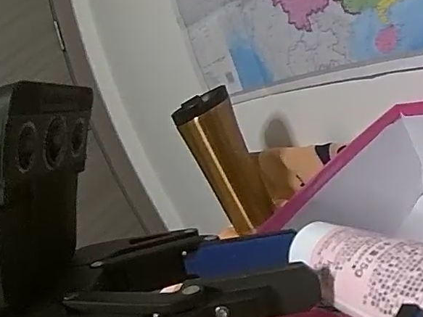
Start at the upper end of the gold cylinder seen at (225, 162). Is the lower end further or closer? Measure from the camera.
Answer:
Further
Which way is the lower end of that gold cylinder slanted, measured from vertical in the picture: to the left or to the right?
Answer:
Right
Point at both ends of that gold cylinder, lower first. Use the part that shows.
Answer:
(259, 227) and (196, 96)
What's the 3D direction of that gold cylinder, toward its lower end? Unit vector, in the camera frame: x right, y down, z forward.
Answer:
x=0.46, y=0.84, z=0.29
